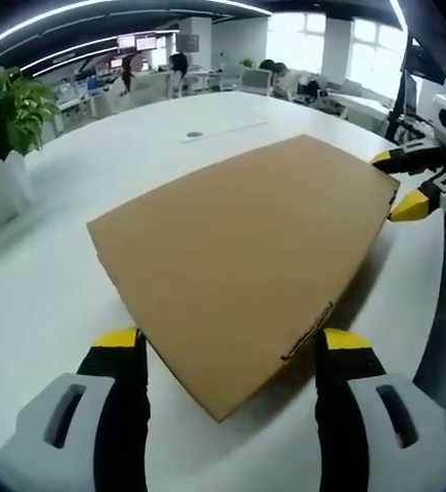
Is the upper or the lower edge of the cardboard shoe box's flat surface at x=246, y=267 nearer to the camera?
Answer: lower
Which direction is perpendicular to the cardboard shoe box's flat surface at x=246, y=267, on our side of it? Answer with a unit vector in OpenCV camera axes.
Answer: [0.02, -0.65, -0.76]
